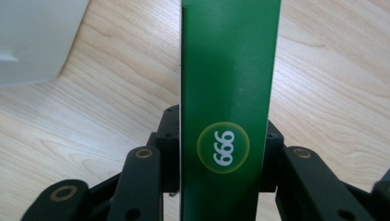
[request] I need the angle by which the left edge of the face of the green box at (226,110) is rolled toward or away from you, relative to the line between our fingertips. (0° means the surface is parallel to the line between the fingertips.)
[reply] 1 deg away.
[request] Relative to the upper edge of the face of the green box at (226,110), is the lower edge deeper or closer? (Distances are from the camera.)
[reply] Deeper.
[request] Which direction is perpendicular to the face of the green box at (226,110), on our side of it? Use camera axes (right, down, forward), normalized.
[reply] x=-0.01, y=0.22, z=-0.97
